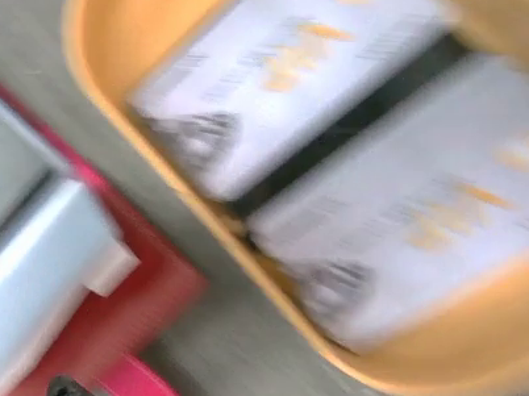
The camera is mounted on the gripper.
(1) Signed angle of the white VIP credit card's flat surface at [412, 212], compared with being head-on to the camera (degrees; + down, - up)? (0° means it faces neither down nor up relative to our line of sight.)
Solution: -2
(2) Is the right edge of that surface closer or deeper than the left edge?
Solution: deeper
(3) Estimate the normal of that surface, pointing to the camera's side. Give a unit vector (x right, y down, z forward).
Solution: [0.15, -0.07, -0.99]
